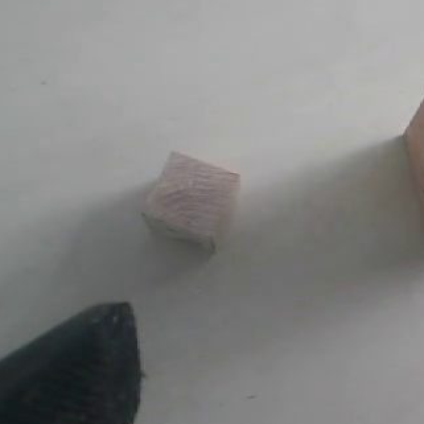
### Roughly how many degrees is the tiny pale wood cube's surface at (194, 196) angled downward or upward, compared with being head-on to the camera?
15 deg upward

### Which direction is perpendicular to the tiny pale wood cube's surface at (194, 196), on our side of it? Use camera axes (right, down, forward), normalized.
x=-0.05, y=-0.24, z=-0.97

